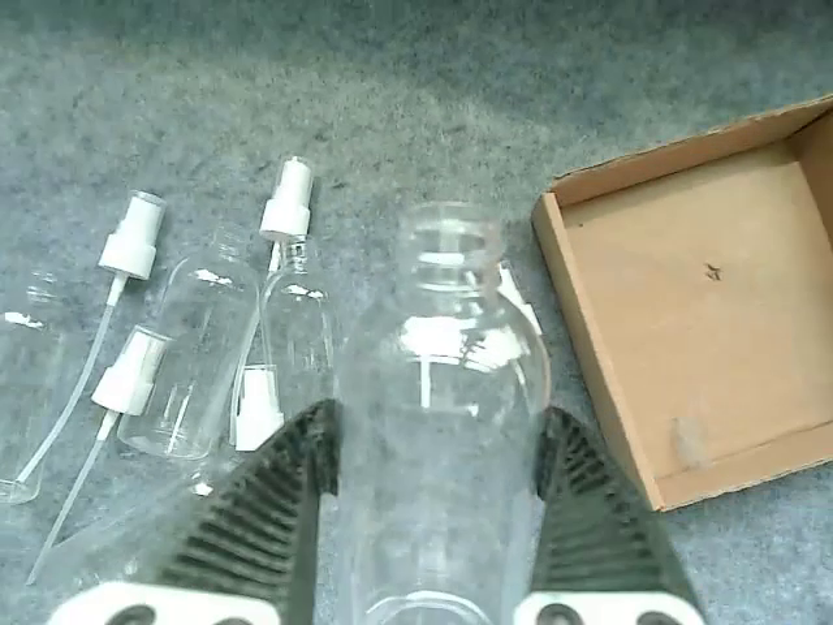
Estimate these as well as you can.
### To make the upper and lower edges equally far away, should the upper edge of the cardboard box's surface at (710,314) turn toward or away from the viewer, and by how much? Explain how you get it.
Normal (right, down, forward): [-0.02, -0.08, -1.00]
Result: Turn it toward the viewer by 5°.

